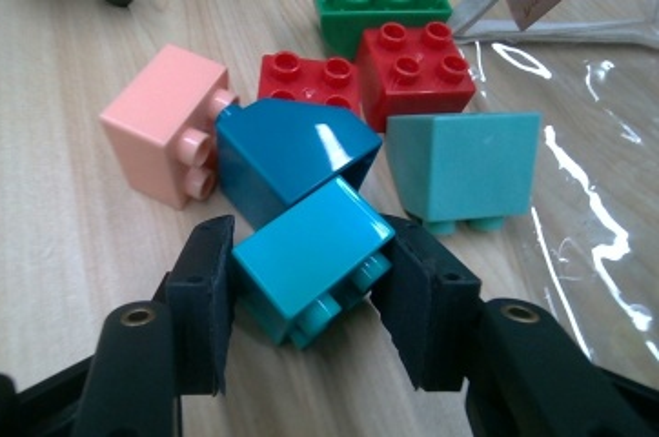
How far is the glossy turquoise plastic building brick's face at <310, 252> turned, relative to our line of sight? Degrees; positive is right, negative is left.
8
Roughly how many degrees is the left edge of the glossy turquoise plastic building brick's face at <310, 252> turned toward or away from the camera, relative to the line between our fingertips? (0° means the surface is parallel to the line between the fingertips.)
toward the camera by 2°
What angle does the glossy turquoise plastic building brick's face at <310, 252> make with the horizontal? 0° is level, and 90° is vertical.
6°
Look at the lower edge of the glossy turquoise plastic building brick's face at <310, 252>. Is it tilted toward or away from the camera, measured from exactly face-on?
toward the camera
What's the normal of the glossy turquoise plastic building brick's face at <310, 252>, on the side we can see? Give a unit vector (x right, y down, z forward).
[0.17, -0.35, -0.92]
